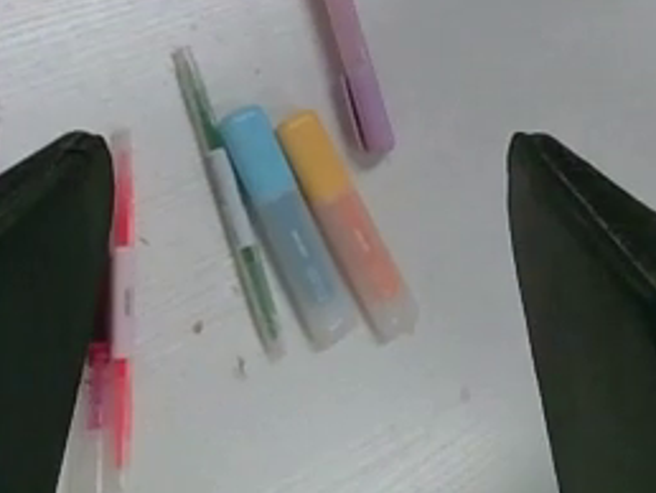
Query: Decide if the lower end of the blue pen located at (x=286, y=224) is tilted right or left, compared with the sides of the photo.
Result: right
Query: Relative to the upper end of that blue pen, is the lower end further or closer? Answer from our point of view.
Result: further
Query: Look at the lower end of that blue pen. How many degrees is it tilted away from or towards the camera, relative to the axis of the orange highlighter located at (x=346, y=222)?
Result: 0°
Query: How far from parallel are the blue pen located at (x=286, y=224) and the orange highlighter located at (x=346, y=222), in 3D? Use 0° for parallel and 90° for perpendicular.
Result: 2°
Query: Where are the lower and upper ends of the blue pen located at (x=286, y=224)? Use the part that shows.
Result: (x=339, y=340) and (x=234, y=112)
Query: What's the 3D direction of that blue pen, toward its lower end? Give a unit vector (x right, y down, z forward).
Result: x=0.41, y=0.88, z=0.23
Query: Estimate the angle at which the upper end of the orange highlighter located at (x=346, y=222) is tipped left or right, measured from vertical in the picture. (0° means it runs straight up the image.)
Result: 27° left
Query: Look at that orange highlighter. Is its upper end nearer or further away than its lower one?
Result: nearer
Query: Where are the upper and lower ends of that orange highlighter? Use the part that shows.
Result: (x=292, y=115) and (x=402, y=334)
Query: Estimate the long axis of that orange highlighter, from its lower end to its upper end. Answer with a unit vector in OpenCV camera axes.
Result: x=-0.44, y=-0.86, z=-0.23
